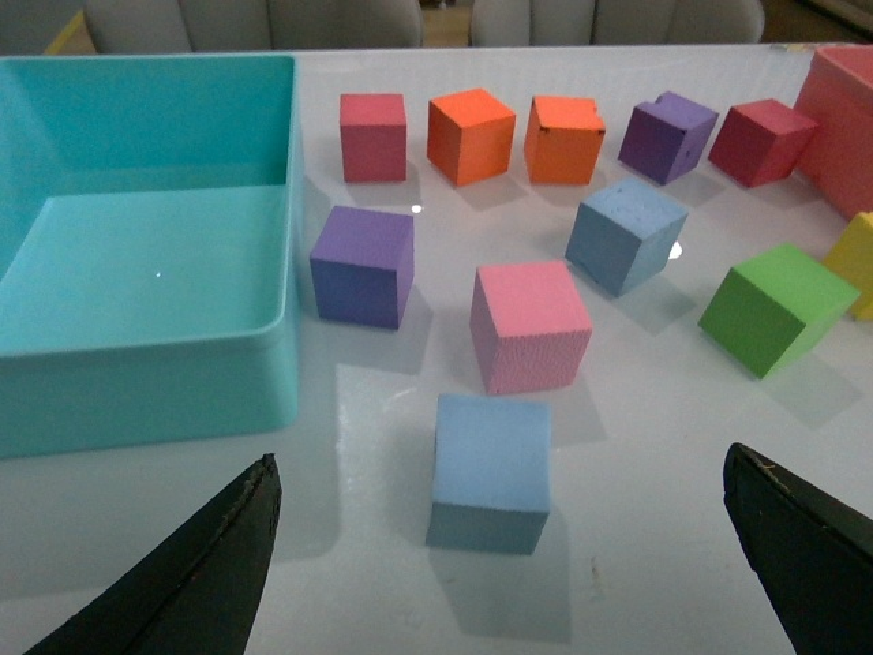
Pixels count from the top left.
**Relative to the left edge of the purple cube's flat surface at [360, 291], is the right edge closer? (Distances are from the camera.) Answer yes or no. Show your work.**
Normal (right, down, forward): (-0.14, 0.75, -0.64)
Result: yes

